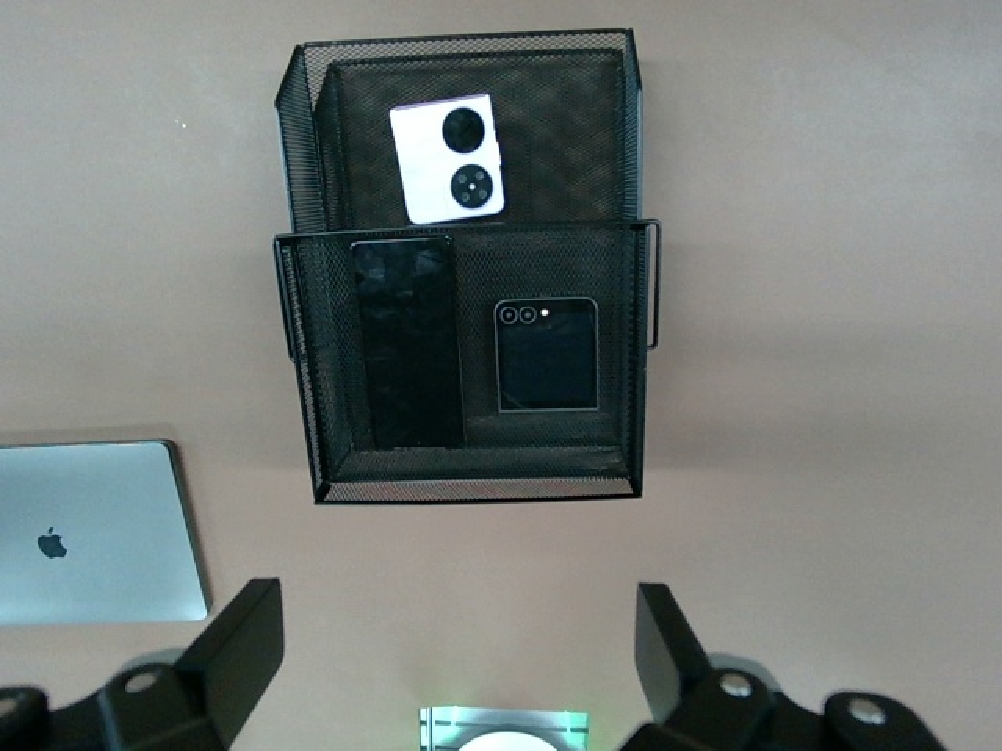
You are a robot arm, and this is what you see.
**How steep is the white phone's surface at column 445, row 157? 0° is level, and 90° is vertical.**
9 degrees.

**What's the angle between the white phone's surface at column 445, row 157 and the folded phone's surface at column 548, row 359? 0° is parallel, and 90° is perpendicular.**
9 degrees.

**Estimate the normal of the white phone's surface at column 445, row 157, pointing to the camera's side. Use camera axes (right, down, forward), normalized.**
x=0.00, y=0.43, z=-0.90

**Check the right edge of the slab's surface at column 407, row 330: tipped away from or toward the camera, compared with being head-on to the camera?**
Toward.

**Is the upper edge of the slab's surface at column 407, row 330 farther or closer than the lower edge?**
Closer.

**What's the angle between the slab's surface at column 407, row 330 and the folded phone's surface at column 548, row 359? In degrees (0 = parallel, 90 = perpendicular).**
3 degrees.

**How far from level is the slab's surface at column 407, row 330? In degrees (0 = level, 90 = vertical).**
5 degrees.

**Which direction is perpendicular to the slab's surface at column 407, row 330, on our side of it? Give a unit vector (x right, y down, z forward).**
x=-0.07, y=0.36, z=-0.93

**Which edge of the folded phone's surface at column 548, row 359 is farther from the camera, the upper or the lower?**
Lower.

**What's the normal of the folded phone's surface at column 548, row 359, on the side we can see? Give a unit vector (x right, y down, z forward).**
x=-0.12, y=0.32, z=-0.94

